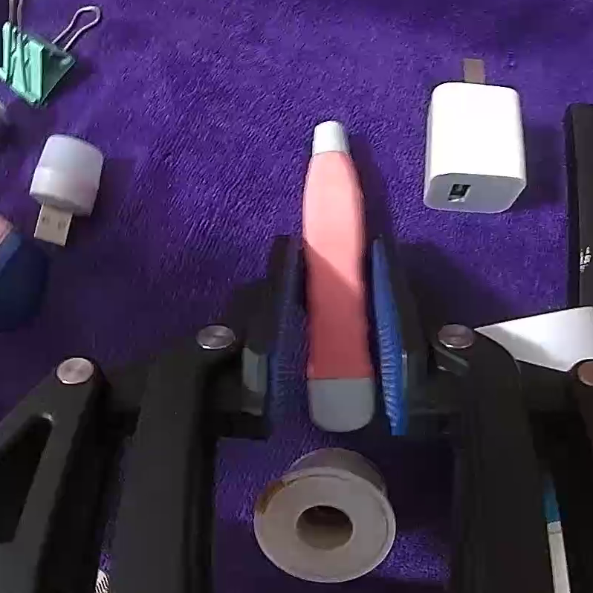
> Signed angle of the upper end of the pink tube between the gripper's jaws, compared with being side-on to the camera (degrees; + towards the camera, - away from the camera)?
-14
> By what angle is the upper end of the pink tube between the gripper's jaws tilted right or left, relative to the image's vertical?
3° left
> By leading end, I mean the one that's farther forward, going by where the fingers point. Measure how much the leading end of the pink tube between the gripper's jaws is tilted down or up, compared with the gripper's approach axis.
45° up
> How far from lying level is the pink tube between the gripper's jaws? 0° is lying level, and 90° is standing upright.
0°
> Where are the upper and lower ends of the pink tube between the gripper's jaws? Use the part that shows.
(x=328, y=121) and (x=344, y=432)
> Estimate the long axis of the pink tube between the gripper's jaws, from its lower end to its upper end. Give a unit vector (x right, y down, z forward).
(-0.02, -0.98, 0.18)
